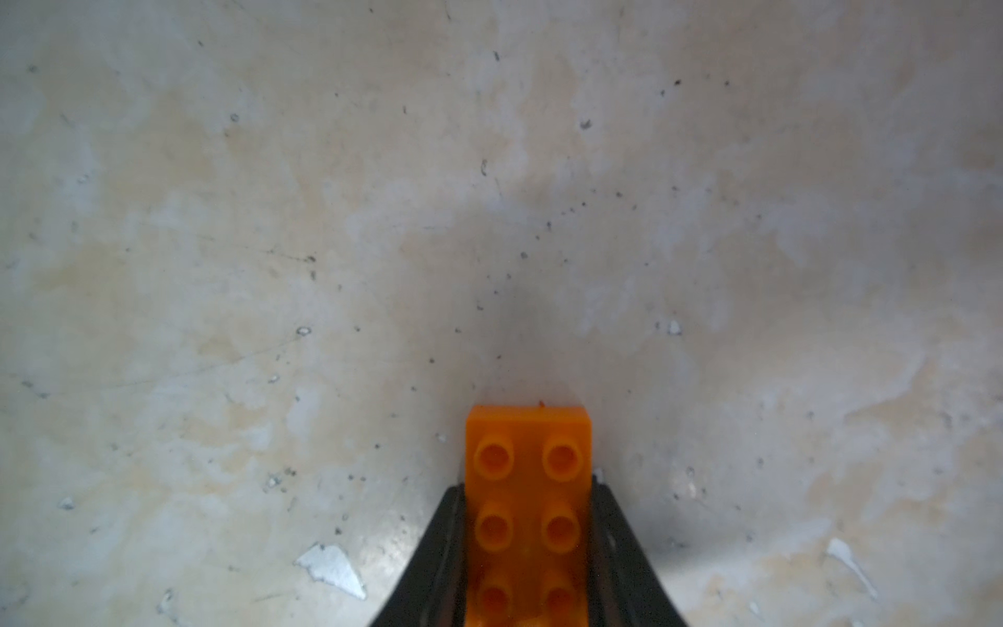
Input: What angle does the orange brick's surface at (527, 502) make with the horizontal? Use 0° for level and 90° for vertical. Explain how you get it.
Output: Normal (right, down, forward): (-0.05, -0.02, -1.00)
Up: (-0.03, 0.10, -0.99)
Result: 7°
